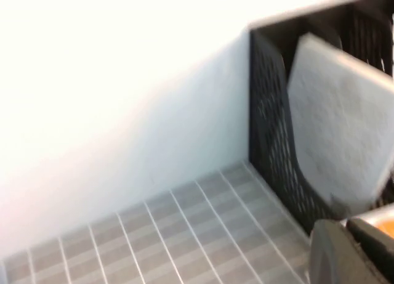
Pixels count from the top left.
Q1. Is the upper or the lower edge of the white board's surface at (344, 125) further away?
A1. lower

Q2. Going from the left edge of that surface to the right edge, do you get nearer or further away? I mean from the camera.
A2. nearer

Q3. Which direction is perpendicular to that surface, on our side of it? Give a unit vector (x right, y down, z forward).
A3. (-0.91, 0.26, -0.33)

